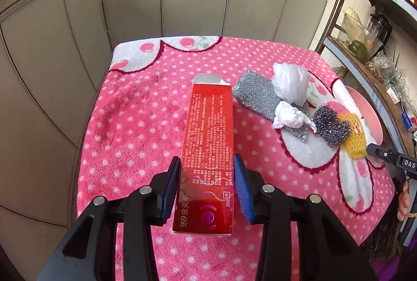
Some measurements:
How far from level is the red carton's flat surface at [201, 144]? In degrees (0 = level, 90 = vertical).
5°
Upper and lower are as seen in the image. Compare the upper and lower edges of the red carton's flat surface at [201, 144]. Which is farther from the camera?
The upper edge
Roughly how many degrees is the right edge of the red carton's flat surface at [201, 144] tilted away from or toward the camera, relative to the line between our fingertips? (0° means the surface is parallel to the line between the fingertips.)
Away from the camera by 1°
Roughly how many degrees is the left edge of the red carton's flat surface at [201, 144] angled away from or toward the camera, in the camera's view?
0°
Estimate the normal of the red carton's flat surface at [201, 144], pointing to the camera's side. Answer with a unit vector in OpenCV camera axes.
[0.03, -0.47, -0.88]
